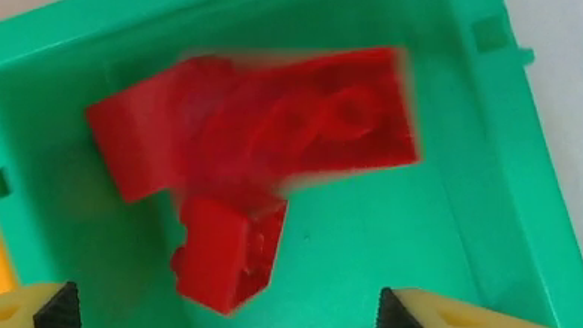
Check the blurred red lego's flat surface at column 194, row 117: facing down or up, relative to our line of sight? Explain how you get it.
Normal (right, down, forward): (-0.15, 0.23, -0.96)
Result: Down.

